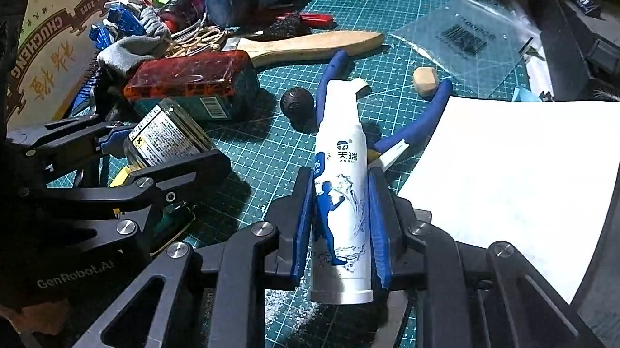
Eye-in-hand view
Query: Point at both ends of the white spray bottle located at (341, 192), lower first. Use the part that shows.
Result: (341, 304) and (341, 80)
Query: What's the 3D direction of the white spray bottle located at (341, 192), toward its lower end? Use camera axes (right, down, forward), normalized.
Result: (-0.06, 0.92, -0.40)
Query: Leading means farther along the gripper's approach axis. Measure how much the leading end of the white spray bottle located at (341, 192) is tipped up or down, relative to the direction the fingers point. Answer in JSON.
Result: {"direction": "up", "degrees": 38}
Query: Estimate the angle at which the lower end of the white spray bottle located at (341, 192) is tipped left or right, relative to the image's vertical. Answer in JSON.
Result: {"direction": "none", "degrees": 0}
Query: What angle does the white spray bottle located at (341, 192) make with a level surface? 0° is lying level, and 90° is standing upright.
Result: 2°.
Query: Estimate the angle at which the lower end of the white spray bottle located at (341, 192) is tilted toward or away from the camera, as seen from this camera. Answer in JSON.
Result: {"direction": "toward", "degrees": 23}
